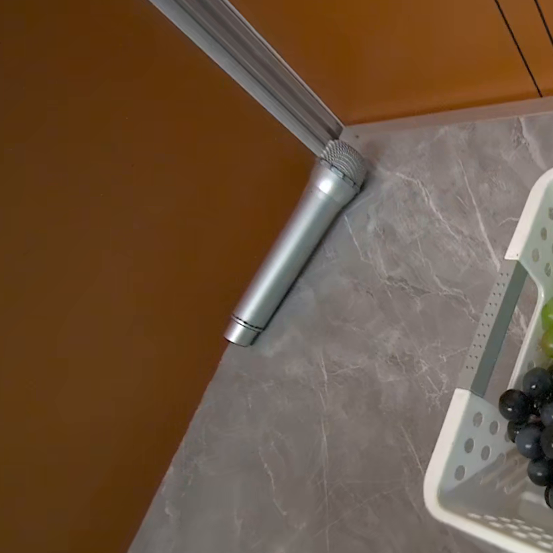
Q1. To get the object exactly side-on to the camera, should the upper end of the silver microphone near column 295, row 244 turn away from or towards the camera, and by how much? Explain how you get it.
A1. Ends: upper column 353, row 148; lower column 235, row 344
Axis, lower to upper (right, down, forward): x=0.51, y=-0.85, z=-0.13
Result: Turn it away from the camera by 4°

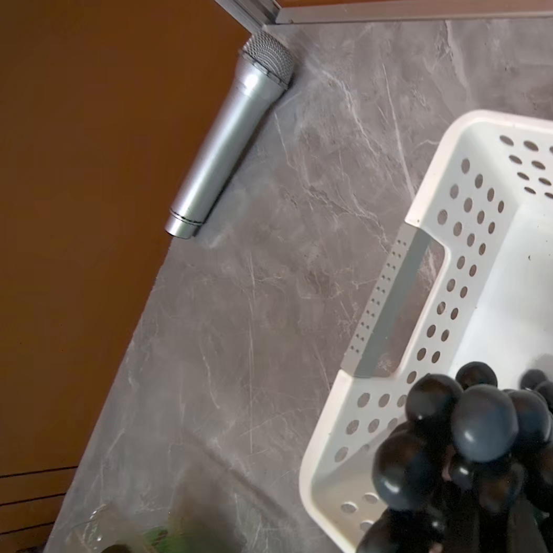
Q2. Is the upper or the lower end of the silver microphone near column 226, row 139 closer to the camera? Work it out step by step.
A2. Ends: lower column 177, row 237; upper column 277, row 40
Axis, upper to lower (right, down, forward): x=-0.44, y=0.80, z=0.41
Result: Upper

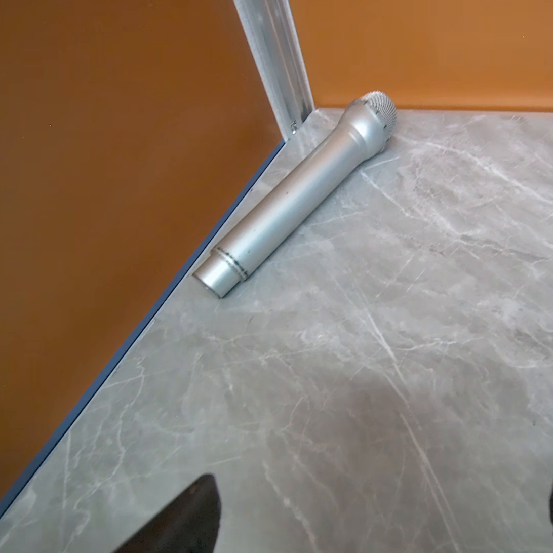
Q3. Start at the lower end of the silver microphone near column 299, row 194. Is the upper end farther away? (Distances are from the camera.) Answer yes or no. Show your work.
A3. Ends: upper column 391, row 101; lower column 207, row 287
Axis, lower to upper (right, down, forward): x=0.65, y=-0.72, z=0.25
Result: Yes

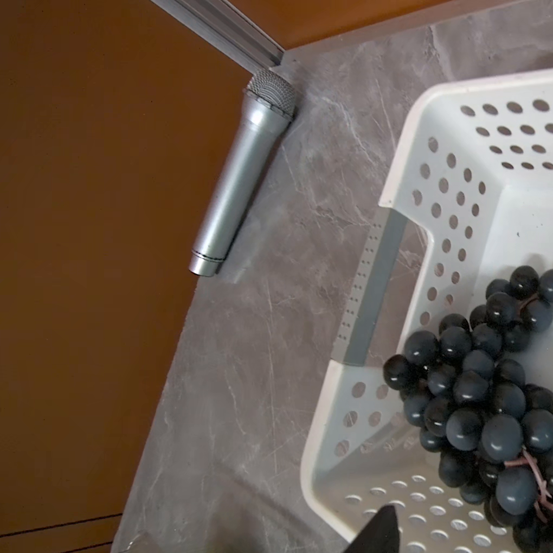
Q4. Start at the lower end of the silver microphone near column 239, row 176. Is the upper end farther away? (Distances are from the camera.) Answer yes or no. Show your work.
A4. Ends: upper column 278, row 75; lower column 202, row 276
Axis, lower to upper (right, down, forward): x=0.35, y=-0.87, z=-0.34
Result: No

